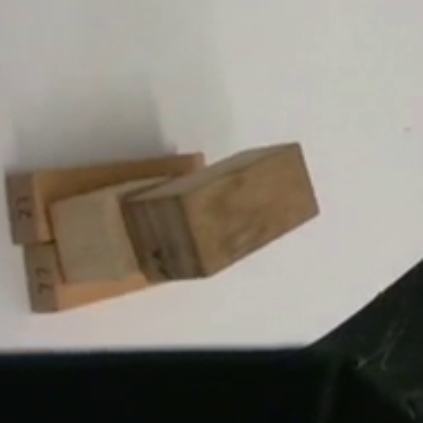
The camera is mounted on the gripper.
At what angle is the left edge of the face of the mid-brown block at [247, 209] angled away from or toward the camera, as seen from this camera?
toward by 44 degrees
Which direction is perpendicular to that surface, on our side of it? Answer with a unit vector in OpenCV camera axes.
(0.66, -0.07, -0.75)
